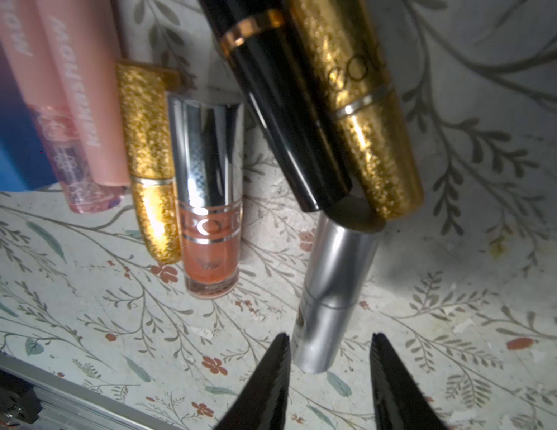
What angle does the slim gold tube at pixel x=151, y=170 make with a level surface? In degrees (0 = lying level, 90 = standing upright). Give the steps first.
Ends: lower x=164, y=264; upper x=137, y=62
Axis, upper to lower (right, down, forward): [-0.08, 0.88, 0.48]
Up: [-0.36, 0.45, -0.81]
Result: 2 degrees

